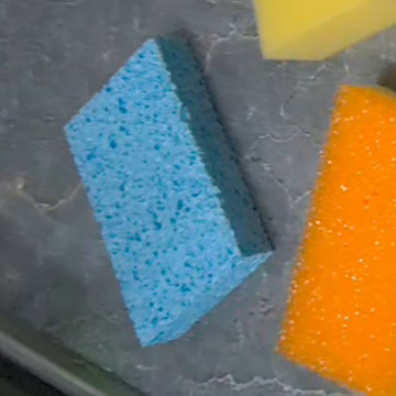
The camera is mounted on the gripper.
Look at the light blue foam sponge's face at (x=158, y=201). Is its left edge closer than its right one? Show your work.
Normal (right, down, forward): x=-0.83, y=0.06, z=-0.55
Result: No.
